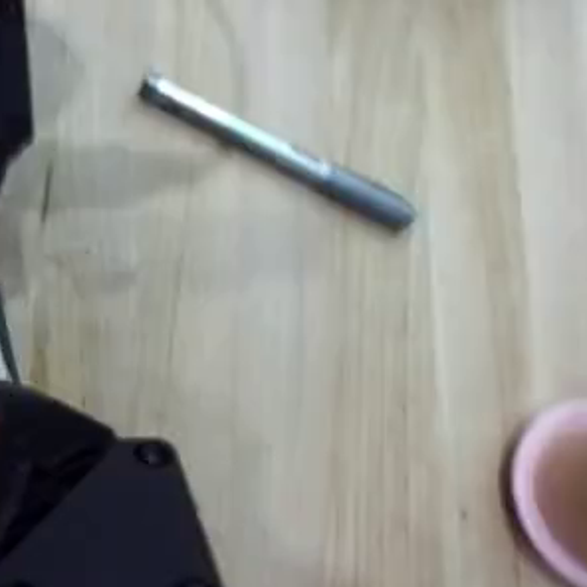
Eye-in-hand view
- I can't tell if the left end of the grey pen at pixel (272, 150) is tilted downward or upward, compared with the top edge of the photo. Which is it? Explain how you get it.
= Ends: left (142, 85); right (413, 220)
Result: Up
